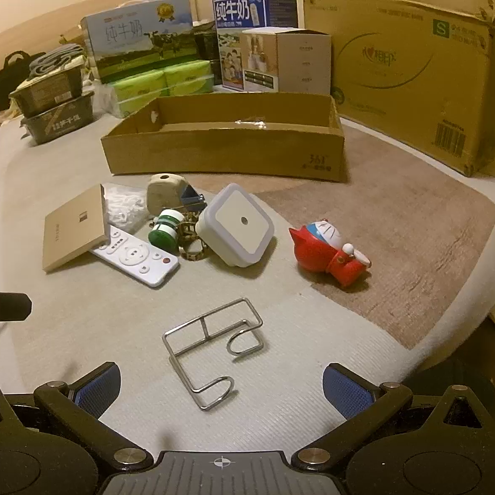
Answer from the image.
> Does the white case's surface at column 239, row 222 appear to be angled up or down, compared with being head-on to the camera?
up
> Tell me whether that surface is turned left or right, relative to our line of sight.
right
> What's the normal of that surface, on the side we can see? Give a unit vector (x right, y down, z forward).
[0.63, -0.37, -0.68]
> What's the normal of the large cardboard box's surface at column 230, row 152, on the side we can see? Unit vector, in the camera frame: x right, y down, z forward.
[-0.16, 0.68, -0.72]
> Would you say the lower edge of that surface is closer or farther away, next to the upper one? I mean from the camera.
farther away
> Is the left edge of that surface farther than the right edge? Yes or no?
yes
